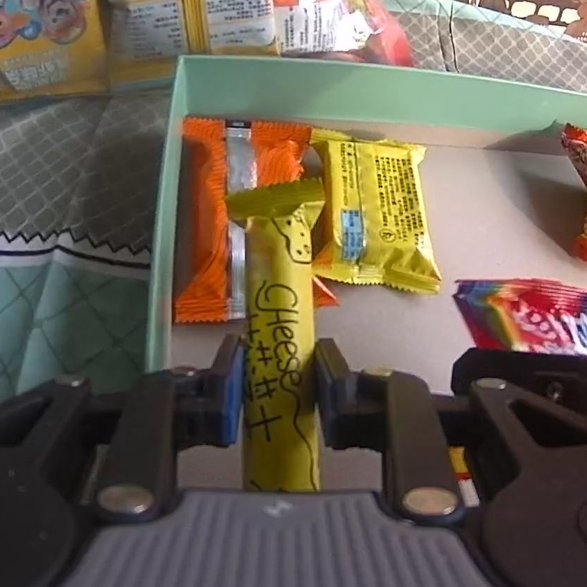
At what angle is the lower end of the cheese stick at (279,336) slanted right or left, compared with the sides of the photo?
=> left by 1°
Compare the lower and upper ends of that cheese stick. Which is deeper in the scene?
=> the upper end
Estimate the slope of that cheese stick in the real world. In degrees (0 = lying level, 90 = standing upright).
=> 9°
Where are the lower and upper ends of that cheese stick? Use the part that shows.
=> (277,492) and (282,178)
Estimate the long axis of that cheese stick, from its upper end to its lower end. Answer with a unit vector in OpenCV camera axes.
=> [0.00, 0.95, -0.32]
